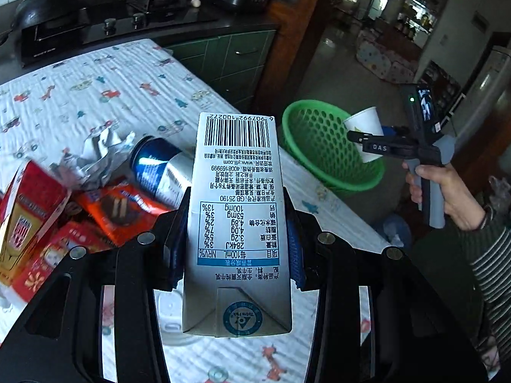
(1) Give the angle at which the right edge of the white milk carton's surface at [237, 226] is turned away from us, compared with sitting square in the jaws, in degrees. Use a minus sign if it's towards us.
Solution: 3
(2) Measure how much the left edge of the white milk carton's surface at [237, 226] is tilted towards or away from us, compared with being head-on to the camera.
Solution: Towards by 4°
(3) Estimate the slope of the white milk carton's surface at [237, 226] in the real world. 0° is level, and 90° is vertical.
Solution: 14°
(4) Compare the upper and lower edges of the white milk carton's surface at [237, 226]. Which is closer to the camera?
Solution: Lower
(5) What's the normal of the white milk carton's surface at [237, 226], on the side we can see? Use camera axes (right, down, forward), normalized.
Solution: (0.13, -0.37, -0.92)
